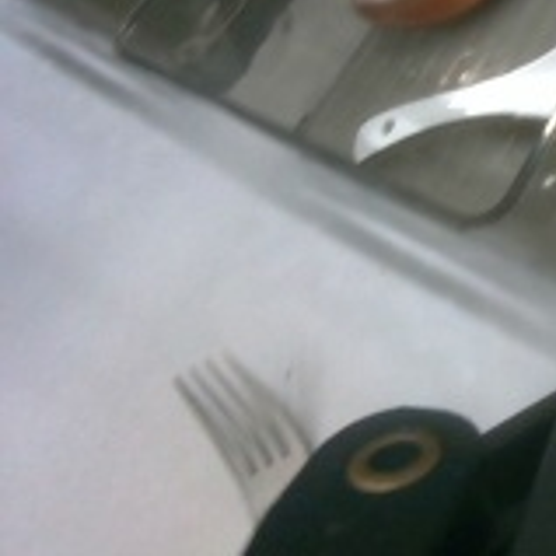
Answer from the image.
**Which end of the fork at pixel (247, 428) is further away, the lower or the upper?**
The upper end.

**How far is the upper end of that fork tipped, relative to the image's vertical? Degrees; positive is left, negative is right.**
35

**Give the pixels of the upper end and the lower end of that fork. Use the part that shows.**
(201, 362) and (293, 493)

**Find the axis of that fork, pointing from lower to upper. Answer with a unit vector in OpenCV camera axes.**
(-0.46, -0.63, 0.63)

